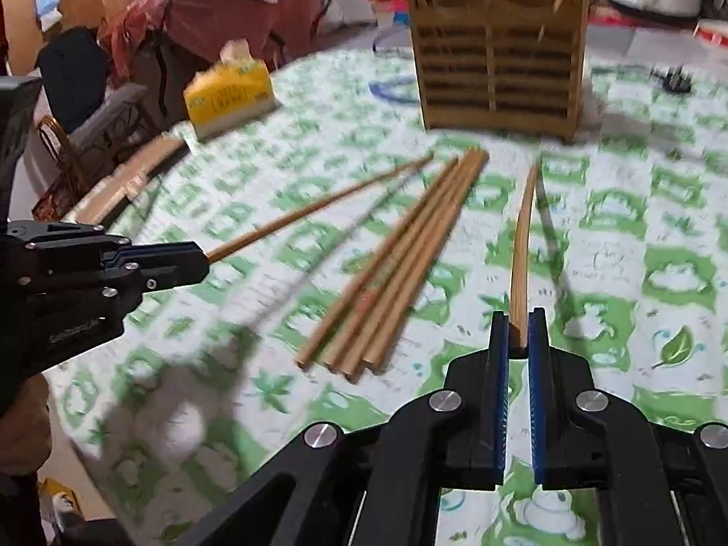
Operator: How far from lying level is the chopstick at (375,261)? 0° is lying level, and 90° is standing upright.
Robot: 1°.
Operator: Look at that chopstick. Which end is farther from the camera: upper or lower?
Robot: Upper.
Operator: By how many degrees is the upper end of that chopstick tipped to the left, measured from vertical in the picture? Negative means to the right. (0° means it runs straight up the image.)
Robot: -38
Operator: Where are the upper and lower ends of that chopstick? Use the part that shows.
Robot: (458,160) and (297,365)
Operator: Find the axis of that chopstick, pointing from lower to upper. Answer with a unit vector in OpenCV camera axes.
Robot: (0.55, -0.68, 0.49)
